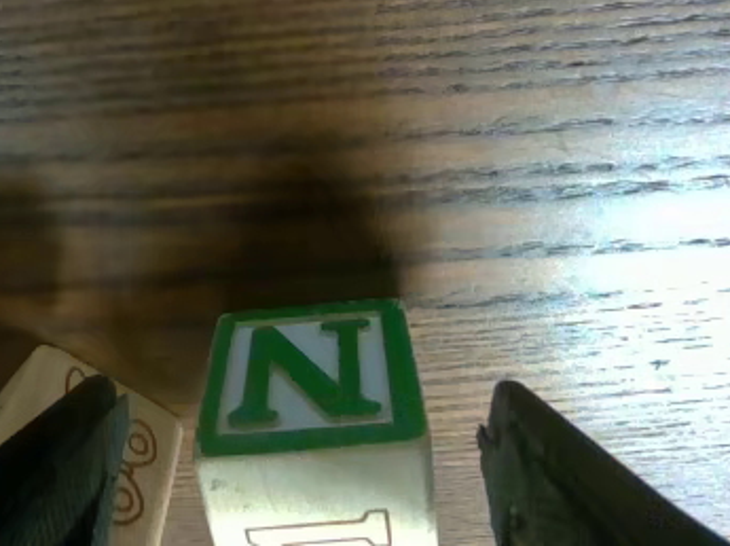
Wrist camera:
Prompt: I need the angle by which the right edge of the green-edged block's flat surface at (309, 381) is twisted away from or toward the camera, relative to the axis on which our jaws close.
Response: toward by 7°

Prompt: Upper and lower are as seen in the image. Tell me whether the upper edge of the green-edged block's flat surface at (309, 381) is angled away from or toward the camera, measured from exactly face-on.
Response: away

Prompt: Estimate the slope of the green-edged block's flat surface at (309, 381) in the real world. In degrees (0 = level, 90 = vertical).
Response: 89°

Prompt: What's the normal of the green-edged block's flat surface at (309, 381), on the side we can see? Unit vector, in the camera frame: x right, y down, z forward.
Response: x=-0.07, y=-0.82, z=-0.57

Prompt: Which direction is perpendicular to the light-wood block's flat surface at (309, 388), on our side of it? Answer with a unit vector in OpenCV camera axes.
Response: x=-0.07, y=-0.82, z=-0.57

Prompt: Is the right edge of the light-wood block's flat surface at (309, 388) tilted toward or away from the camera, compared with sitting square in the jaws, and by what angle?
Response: toward by 7°

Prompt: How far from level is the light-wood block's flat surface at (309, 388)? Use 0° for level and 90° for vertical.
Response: 89°

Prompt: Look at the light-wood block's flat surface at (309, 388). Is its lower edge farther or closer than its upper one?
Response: closer

